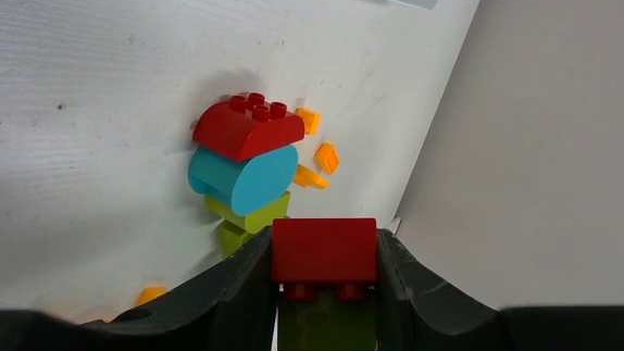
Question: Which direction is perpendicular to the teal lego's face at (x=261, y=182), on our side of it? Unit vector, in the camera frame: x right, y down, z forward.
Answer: x=0.82, y=0.40, z=-0.41

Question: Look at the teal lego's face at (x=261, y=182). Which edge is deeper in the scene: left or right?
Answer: right

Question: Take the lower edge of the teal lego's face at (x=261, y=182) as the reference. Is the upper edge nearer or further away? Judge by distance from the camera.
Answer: nearer

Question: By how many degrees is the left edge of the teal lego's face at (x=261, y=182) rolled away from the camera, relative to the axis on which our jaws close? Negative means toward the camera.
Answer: -59

